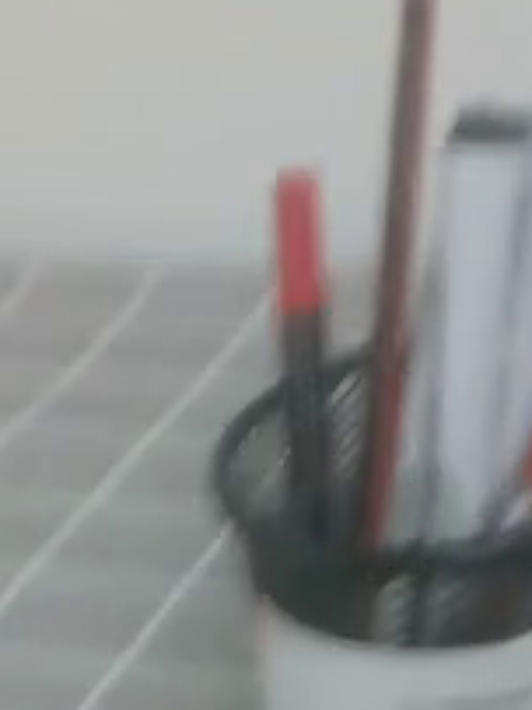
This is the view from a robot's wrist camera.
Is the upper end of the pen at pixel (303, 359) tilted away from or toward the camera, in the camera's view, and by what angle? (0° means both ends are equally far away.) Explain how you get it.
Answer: Ends: upper (293, 169); lower (313, 541)
Axis, lower to upper (right, down, forward): (-0.06, -1.00, 0.00)
Result: 0°
